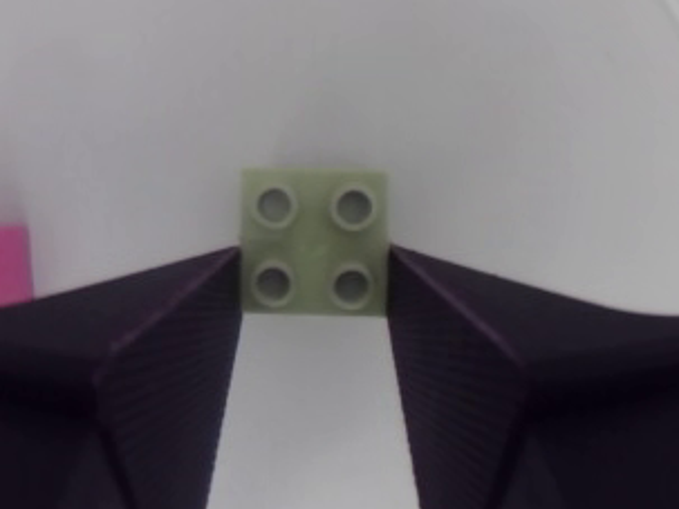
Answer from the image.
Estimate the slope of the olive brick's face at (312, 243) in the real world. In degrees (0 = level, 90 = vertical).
2 degrees

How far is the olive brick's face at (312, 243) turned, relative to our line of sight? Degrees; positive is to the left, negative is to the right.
6

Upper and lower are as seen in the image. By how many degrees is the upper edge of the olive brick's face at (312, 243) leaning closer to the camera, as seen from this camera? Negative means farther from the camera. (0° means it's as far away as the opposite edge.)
7

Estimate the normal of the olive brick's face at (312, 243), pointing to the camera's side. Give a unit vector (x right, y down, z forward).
x=-0.05, y=0.15, z=-0.99

